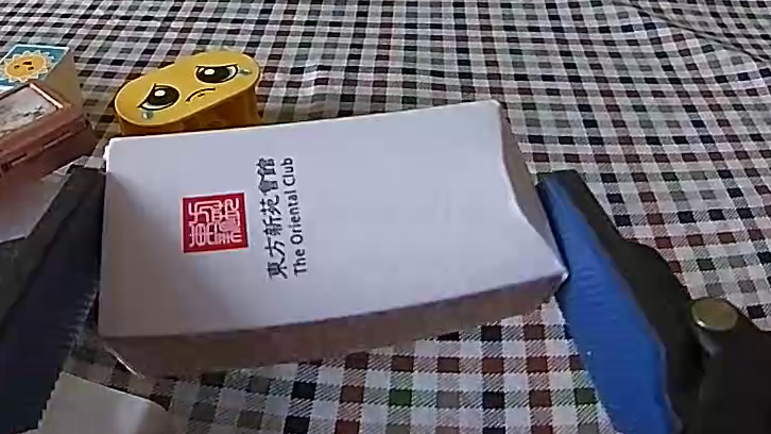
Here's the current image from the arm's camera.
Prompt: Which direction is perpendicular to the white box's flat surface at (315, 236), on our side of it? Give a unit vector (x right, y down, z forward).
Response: x=0.03, y=-0.47, z=-0.88

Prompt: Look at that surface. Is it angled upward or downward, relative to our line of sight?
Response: upward

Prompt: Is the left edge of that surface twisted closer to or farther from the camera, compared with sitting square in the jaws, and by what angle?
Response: 3° farther from the camera

